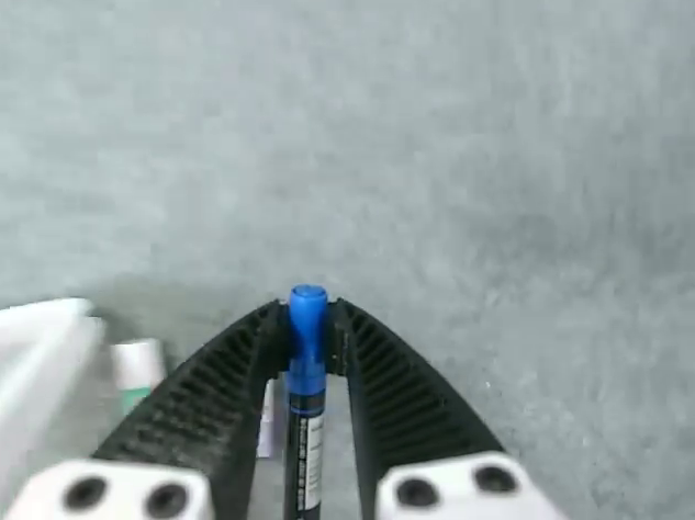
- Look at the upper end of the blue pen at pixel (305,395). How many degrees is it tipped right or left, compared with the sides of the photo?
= 1° right
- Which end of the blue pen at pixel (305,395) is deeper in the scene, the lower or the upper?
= The lower end
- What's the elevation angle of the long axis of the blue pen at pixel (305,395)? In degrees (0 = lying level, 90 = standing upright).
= 9°
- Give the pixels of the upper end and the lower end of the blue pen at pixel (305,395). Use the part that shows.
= (308,286) and (303,519)
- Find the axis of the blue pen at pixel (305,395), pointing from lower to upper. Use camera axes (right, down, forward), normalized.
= (0.03, -0.98, -0.18)
